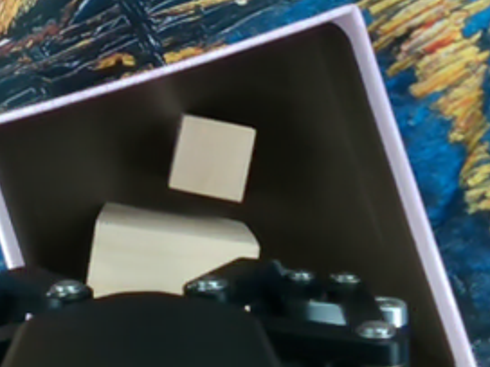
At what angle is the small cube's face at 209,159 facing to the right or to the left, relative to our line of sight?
Right by 5°.

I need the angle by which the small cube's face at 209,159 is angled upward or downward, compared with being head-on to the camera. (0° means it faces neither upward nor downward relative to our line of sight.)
Down by 7°.

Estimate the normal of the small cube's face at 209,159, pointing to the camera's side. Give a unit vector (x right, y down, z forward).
(0.12, 0.15, -0.98)

